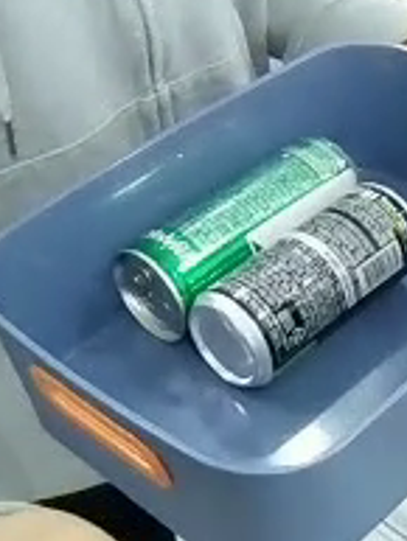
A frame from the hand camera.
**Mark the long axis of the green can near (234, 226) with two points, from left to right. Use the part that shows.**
(124, 303) and (346, 153)

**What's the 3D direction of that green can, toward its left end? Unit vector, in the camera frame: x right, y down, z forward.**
(-0.74, 0.53, -0.42)

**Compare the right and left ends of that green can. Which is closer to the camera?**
the left end

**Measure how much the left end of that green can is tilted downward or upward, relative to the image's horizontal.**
downward by 34 degrees

